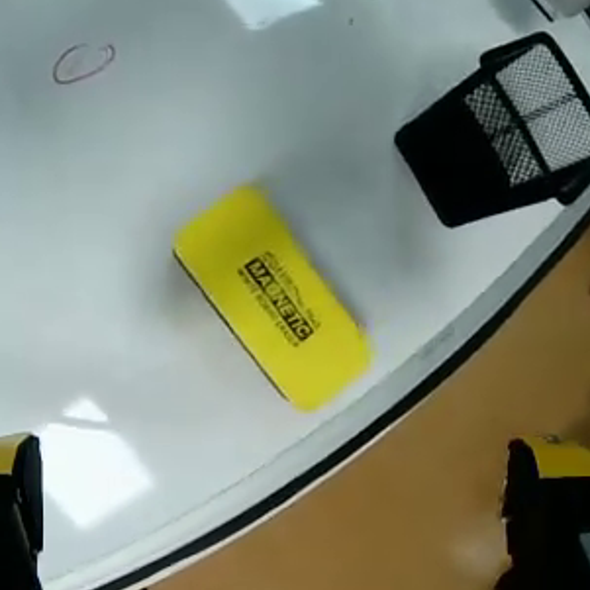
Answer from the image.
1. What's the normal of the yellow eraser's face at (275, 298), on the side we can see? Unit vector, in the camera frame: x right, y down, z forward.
[0.22, 0.01, -0.98]
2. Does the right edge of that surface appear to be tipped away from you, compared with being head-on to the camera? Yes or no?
Yes
